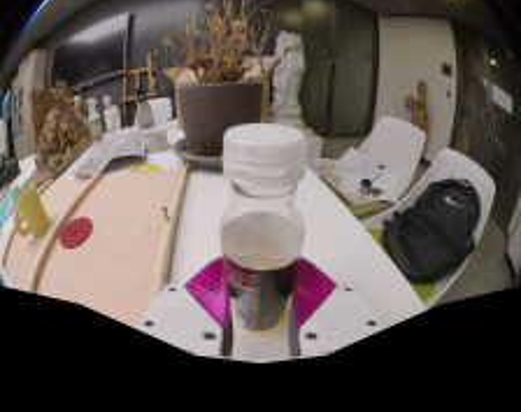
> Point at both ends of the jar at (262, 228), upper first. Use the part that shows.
(265, 124) and (259, 329)
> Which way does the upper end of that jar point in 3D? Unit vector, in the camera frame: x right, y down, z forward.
(0.02, -0.88, -0.47)
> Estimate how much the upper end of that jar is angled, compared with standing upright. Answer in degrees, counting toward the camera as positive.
-8
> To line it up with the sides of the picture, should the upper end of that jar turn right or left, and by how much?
turn it left by 2 degrees
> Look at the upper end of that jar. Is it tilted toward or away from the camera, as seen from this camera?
toward the camera
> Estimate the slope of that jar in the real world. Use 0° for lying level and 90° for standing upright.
82 degrees
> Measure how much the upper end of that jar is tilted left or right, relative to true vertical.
left by 1 degree
